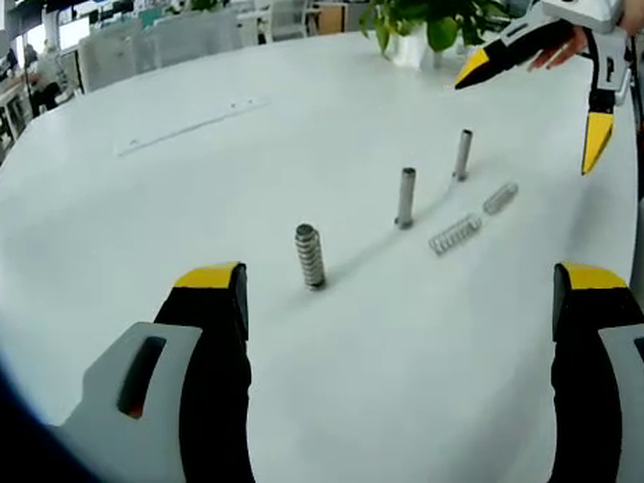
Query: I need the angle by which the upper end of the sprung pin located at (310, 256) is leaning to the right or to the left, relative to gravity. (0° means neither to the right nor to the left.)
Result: To the right by 2°
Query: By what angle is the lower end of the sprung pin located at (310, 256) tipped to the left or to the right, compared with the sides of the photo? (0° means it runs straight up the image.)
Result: To the right by 10°
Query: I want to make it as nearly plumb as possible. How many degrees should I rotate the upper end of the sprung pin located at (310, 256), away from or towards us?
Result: Turn it towards us by 2°
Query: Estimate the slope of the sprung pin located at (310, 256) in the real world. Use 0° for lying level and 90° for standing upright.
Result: 88°
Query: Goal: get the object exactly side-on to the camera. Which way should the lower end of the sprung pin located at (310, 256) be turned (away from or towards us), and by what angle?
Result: Turn it towards us by 50°
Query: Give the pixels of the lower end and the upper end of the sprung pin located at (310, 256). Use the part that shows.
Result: (316, 289) and (305, 223)
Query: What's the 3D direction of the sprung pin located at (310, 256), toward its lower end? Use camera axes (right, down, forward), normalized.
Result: x=0.07, y=0.69, z=0.72
